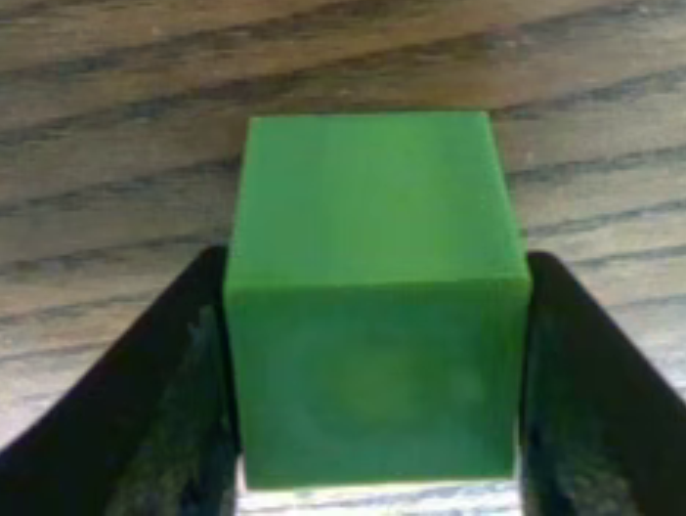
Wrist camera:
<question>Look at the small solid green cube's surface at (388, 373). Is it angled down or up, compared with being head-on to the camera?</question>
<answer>down</answer>
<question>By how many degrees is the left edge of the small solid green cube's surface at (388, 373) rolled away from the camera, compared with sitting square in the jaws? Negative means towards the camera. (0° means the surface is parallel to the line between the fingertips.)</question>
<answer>-2</answer>
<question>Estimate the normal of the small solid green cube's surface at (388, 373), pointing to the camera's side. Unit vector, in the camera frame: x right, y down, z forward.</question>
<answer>[-0.02, 0.58, -0.81]</answer>
